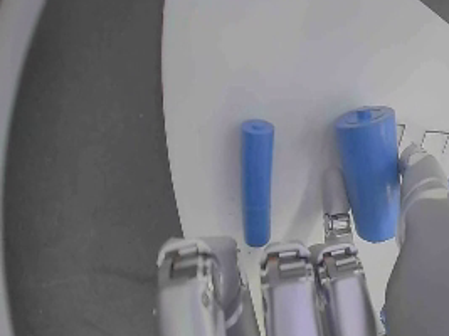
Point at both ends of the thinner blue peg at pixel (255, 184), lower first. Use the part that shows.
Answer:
(256, 247) and (258, 119)
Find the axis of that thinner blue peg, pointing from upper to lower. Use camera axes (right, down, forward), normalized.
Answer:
x=0.04, y=0.89, z=0.44
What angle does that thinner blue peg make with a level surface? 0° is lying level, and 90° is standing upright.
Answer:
1 degree.
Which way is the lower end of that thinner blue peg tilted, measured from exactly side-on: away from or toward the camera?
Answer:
Away.
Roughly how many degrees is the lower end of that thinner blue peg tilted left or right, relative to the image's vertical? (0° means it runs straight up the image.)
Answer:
Left by 1 degree.
